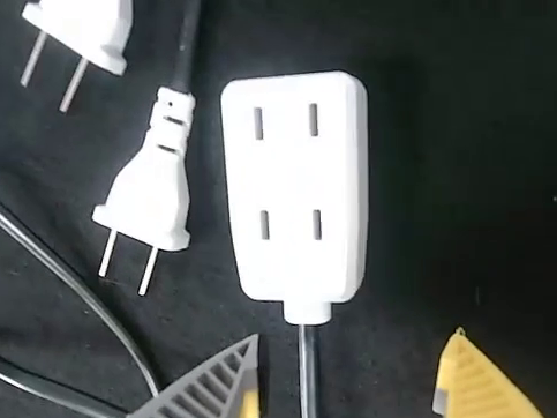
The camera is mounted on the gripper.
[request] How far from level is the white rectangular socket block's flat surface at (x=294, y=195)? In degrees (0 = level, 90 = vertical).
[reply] 1 degree
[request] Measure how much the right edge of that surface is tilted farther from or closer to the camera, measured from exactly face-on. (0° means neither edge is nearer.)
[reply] 16 degrees closer
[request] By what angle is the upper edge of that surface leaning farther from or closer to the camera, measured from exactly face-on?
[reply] 7 degrees closer
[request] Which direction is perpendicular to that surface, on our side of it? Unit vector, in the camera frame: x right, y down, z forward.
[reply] x=-0.30, y=0.14, z=-0.94
